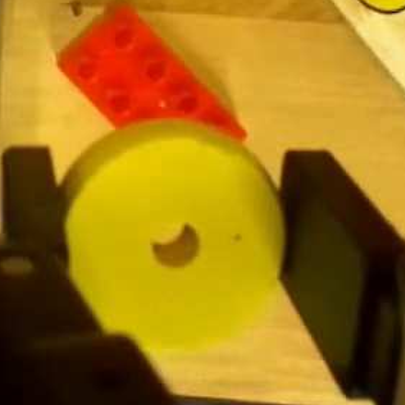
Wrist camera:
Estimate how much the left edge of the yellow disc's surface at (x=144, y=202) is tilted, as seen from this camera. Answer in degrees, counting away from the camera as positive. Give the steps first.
Normal (right, down, forward): (0.18, 0.27, -0.94)
Result: -8
